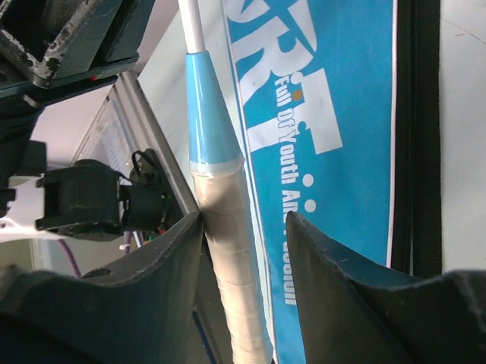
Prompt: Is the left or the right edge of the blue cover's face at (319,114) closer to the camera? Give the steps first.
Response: Normal (right, down, forward): (-0.64, -0.12, -0.76)
Result: The right edge

